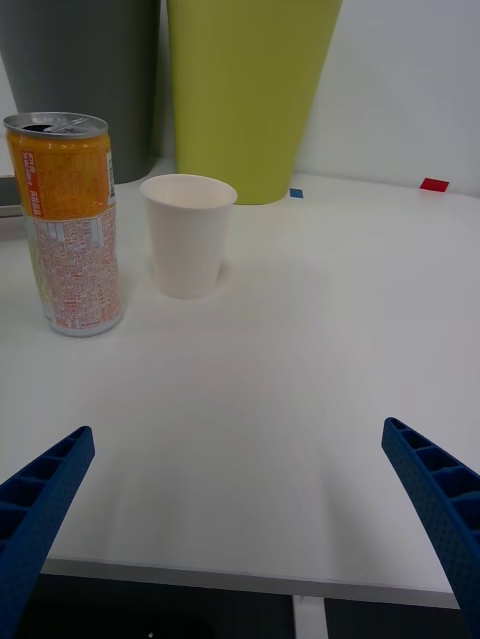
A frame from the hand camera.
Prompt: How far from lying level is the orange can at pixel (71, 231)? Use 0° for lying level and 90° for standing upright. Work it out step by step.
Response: Ends: upper (52, 112); lower (88, 336)
Axis, lower to upper (right, down, forward): x=0.11, y=-0.79, z=-0.60
Up: x=0.11, y=-0.79, z=-0.60
Result: 90 deg.

